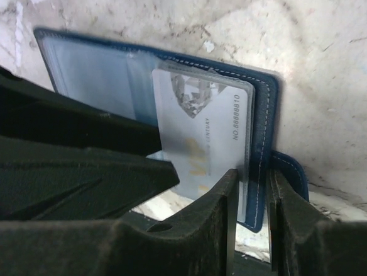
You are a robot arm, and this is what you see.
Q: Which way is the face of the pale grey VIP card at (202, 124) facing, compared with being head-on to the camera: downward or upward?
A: Down
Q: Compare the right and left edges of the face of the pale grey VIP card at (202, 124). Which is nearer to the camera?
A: Right
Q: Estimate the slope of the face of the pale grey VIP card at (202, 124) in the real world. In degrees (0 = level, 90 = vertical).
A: 4 degrees
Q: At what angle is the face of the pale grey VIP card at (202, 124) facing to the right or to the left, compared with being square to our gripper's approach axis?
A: 23 degrees left
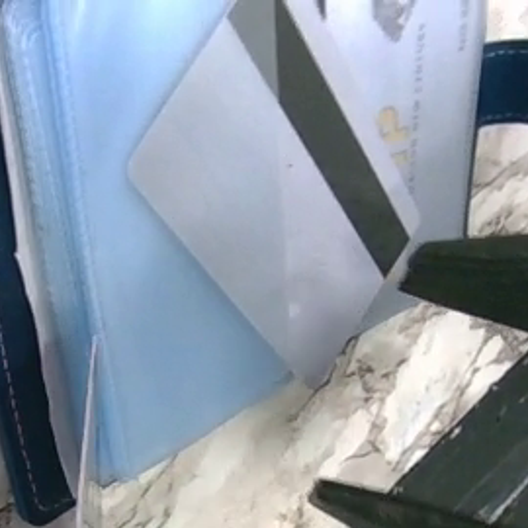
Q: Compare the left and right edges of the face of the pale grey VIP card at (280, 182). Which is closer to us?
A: Left
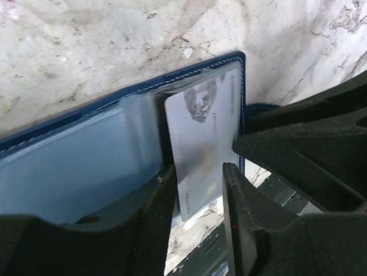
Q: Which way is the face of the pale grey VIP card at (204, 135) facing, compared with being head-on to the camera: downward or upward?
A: Down
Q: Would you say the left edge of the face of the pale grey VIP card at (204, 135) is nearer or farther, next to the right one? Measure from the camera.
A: Nearer
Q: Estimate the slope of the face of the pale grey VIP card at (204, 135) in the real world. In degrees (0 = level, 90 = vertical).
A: 1 degree
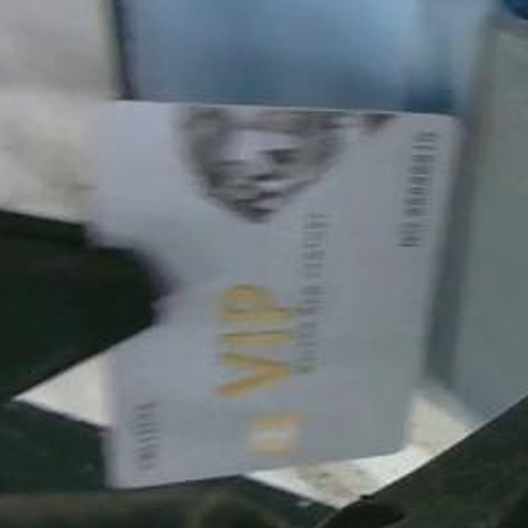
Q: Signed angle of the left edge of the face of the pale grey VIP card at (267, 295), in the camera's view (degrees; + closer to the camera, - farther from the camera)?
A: 4
